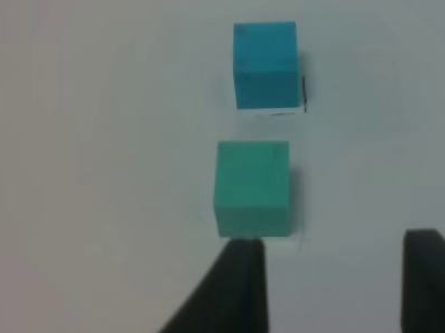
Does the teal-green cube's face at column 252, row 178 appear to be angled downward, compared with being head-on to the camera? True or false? False.
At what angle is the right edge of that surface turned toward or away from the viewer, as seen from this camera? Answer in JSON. {"direction": "toward", "degrees": 1}
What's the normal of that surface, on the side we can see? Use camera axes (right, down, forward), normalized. x=-0.06, y=-0.48, z=-0.87
